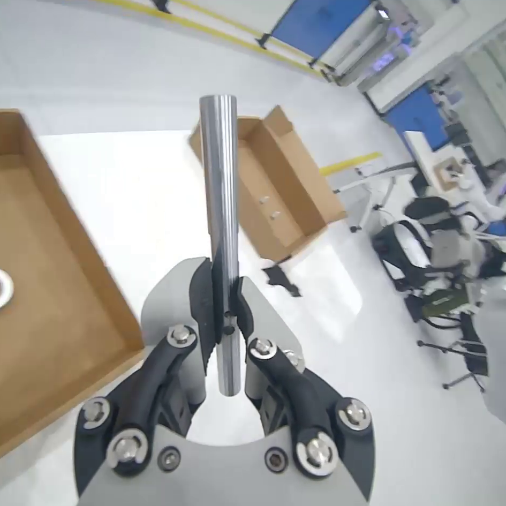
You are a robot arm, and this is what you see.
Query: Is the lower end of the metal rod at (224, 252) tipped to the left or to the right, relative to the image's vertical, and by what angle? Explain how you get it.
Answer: Ends: lower (230, 395); upper (217, 95)
Result: to the right by 2 degrees
